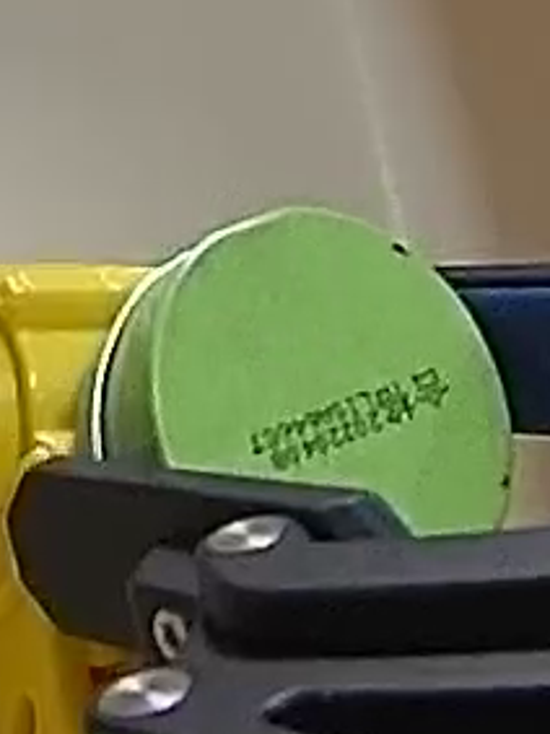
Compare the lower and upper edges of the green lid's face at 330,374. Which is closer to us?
Lower
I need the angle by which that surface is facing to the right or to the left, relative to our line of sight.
32 degrees right
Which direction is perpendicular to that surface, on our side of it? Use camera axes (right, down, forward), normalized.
[0.48, -0.30, -0.82]
